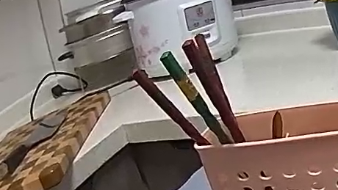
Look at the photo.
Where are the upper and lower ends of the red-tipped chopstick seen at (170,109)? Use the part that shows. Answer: (134,70) and (206,147)
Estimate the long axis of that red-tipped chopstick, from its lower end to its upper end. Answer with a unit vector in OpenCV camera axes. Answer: x=-0.67, y=-0.70, z=-0.26
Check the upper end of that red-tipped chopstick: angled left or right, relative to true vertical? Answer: left
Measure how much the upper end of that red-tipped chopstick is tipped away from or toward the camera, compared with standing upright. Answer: toward the camera by 4 degrees
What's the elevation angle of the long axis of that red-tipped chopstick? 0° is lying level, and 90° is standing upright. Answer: 65 degrees
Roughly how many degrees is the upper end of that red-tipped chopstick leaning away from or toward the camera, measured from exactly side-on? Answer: toward the camera by 17 degrees
